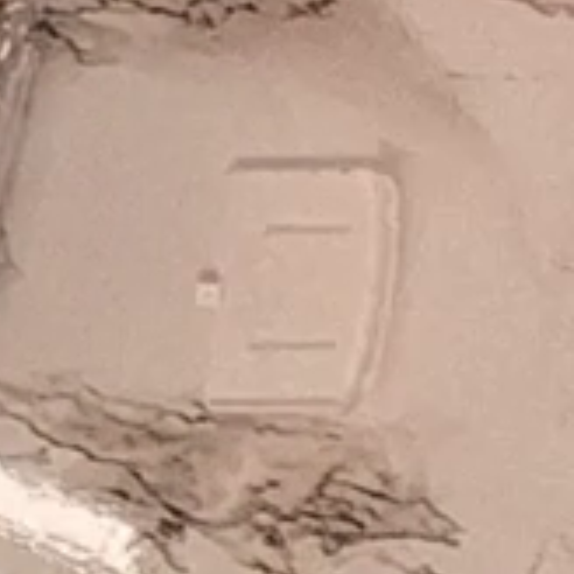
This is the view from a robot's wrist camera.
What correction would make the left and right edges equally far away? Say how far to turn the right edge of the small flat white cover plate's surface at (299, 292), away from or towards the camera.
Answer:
turn it towards the camera by 12 degrees
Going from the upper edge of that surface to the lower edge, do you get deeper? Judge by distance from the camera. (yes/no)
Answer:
yes
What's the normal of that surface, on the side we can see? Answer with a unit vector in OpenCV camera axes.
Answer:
[0.19, 0.32, -0.93]
